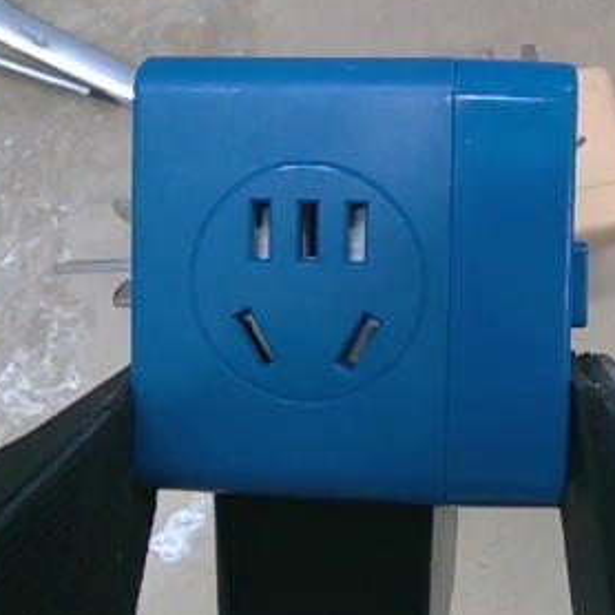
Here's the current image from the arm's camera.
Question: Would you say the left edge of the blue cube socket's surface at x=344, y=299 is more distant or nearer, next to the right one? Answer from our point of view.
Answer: more distant

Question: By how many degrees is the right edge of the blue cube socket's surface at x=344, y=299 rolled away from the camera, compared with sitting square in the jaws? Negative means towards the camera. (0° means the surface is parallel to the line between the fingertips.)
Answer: -6

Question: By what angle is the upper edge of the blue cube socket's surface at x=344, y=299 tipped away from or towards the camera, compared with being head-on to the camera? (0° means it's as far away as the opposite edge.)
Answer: 7° towards

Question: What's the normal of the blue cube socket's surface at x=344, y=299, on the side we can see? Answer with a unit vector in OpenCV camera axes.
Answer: [-0.21, 0.12, -0.97]

